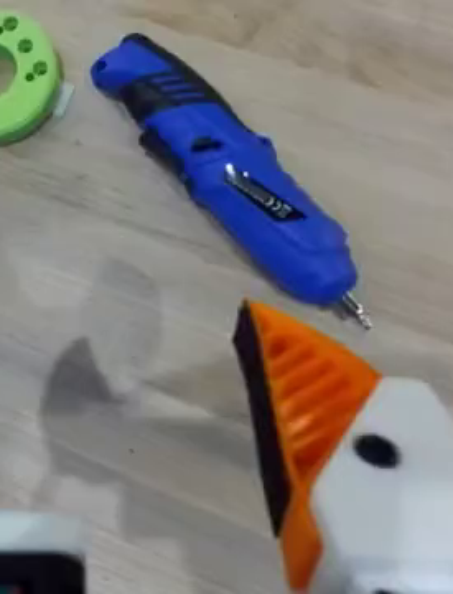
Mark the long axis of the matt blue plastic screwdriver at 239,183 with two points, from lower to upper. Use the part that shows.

371,326 and 112,44

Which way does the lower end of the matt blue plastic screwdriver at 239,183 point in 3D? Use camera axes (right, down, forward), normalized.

x=0.64, y=0.77, z=-0.06

